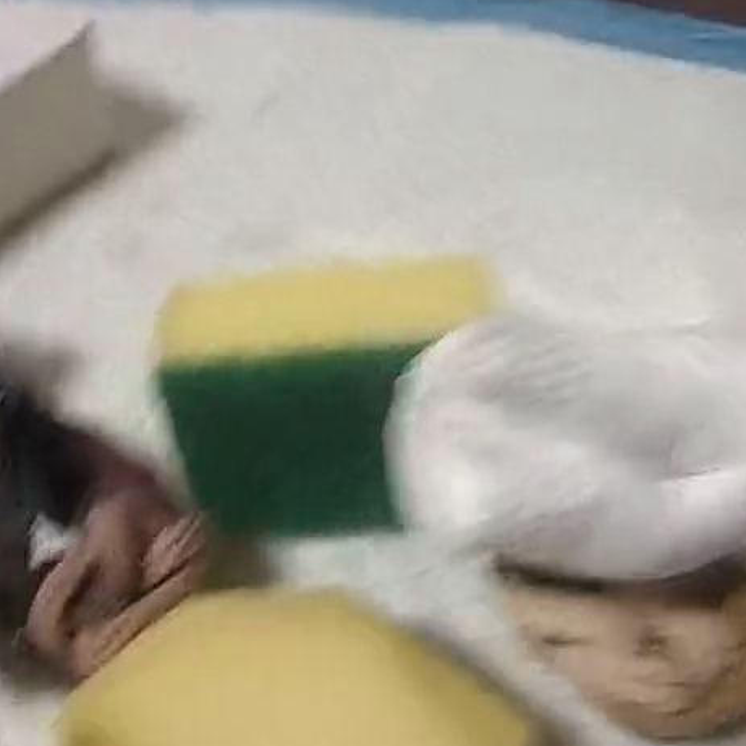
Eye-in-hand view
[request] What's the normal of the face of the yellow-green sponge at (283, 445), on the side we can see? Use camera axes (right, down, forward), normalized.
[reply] (-0.01, 0.61, -0.79)
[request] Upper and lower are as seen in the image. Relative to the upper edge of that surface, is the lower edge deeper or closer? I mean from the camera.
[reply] deeper
